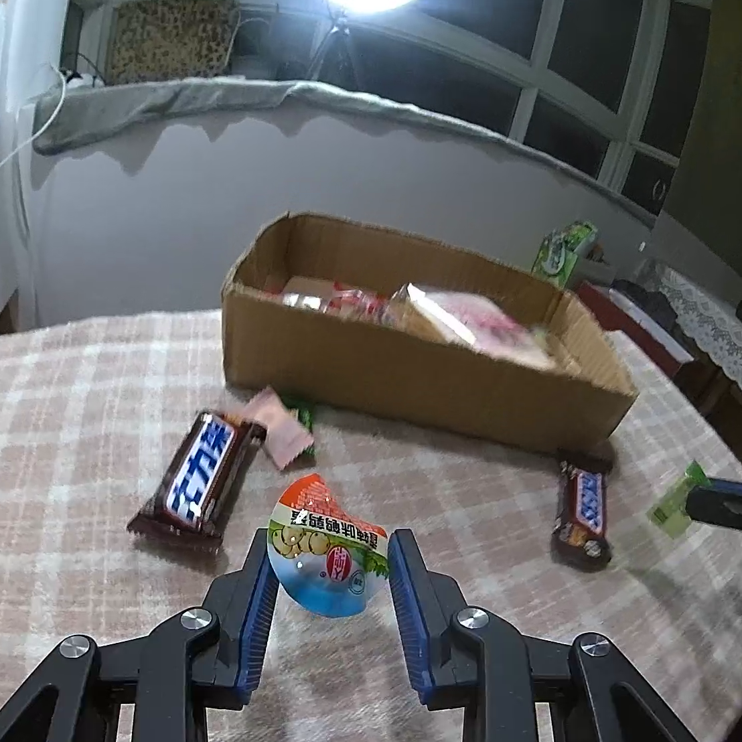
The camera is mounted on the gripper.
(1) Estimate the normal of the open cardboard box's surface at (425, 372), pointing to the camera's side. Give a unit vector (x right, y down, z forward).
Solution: (-0.07, 0.64, -0.77)
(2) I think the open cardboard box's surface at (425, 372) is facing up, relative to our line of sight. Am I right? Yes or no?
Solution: no
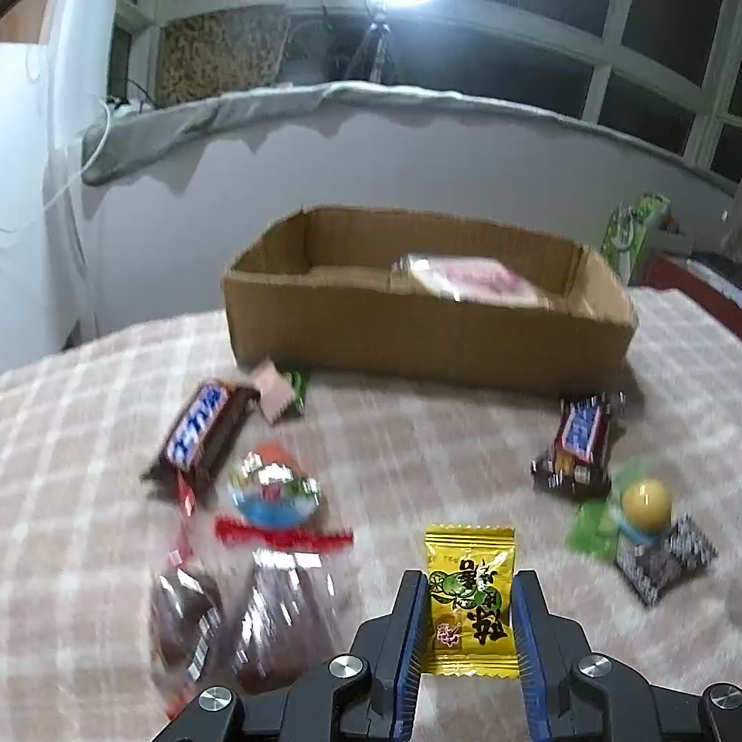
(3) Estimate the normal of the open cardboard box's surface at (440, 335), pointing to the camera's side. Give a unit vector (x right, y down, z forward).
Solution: (-0.17, 0.63, -0.75)
